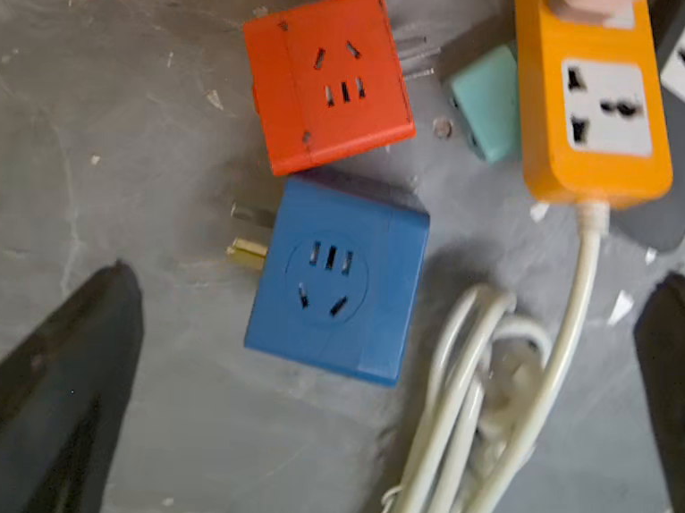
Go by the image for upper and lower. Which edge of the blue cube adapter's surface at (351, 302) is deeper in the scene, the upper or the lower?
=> the lower edge
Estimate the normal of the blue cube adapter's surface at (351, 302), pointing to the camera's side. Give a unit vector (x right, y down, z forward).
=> x=-0.01, y=0.22, z=-0.98
